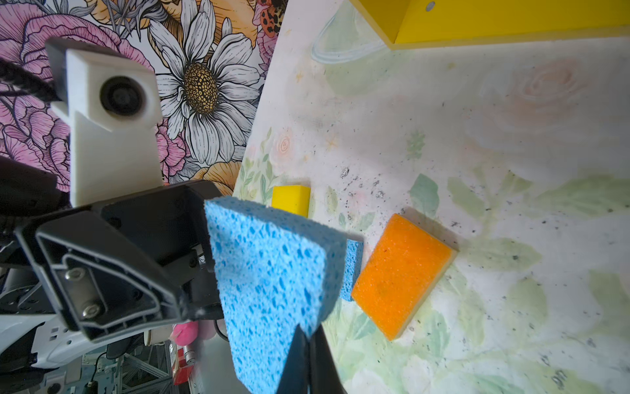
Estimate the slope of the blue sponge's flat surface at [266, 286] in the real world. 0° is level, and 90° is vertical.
25 degrees.
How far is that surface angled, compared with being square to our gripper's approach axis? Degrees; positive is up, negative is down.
10
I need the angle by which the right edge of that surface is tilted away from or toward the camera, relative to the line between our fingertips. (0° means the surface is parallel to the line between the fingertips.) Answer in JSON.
{"direction": "toward", "degrees": 32}
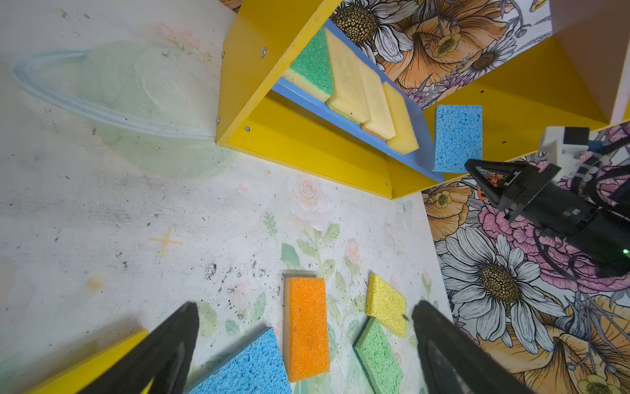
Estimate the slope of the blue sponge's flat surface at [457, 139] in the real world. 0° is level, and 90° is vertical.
53 degrees.
